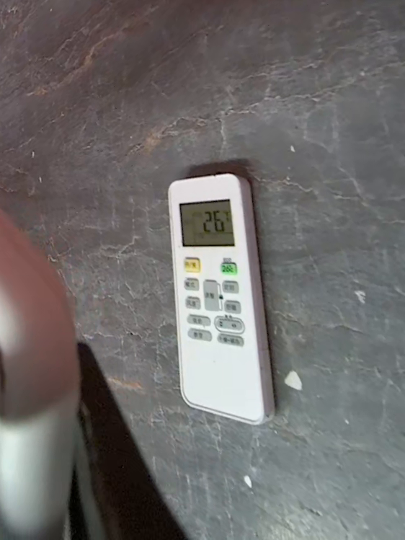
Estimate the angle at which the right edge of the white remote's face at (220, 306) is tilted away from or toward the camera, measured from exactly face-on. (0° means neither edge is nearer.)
Toward by 33 deg
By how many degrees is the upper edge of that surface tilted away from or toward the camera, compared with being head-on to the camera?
Toward by 3 deg
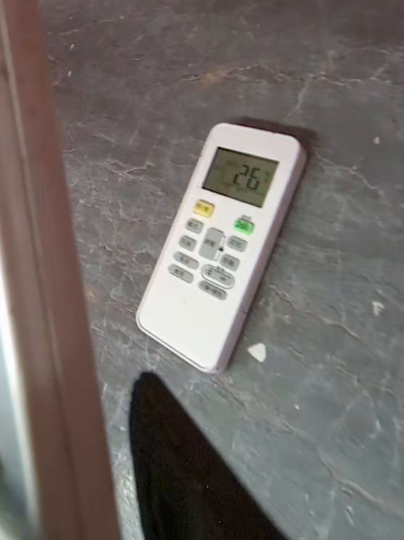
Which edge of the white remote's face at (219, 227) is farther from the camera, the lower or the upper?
Upper
